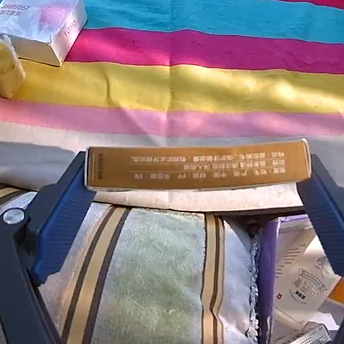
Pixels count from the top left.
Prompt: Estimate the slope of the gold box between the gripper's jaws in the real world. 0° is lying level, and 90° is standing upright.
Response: 6°

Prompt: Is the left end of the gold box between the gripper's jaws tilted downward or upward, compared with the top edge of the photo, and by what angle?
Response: down by 3°

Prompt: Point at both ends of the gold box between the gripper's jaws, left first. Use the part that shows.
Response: (84, 170) and (311, 158)

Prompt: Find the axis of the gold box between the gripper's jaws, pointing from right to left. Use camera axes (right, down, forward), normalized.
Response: (-1.00, 0.04, 0.07)

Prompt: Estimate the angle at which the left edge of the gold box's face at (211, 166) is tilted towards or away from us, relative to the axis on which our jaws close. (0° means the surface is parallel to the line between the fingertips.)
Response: 0°

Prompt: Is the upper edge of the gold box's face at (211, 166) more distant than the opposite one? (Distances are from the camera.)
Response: yes

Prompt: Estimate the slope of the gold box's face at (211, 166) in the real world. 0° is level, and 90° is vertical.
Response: 10°

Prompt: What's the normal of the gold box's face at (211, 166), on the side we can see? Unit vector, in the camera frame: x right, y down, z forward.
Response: (-0.08, -0.17, -0.98)

